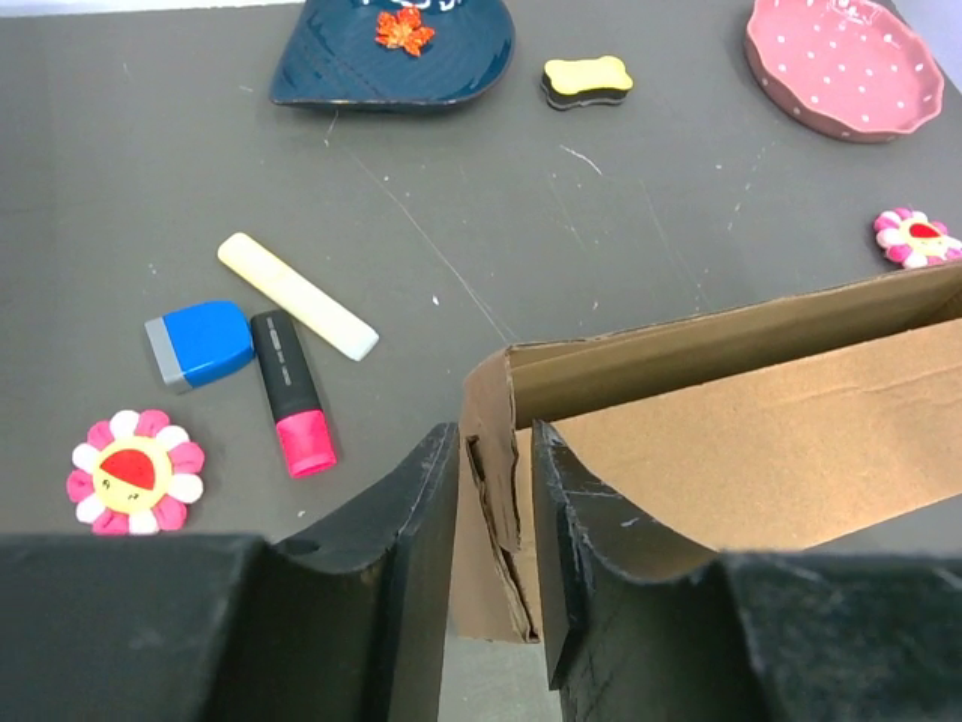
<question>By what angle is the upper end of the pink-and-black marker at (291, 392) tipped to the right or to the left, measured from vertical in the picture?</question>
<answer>left by 16 degrees</answer>
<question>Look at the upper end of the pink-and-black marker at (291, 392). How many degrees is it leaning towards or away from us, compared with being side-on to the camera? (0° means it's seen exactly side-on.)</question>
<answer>away by 25 degrees</answer>
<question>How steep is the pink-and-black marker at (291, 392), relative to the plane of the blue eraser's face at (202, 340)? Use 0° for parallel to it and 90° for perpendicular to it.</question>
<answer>4 degrees</answer>
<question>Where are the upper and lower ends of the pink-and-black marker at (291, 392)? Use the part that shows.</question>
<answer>(268, 311) and (315, 472)</answer>
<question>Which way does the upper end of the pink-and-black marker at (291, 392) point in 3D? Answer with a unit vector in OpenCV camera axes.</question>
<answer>[-0.37, -0.86, 0.36]</answer>
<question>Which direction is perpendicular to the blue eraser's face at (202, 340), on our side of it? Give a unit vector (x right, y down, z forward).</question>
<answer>[0.22, -0.40, -0.89]</answer>
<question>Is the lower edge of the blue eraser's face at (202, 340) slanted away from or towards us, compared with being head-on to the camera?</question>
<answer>towards</answer>
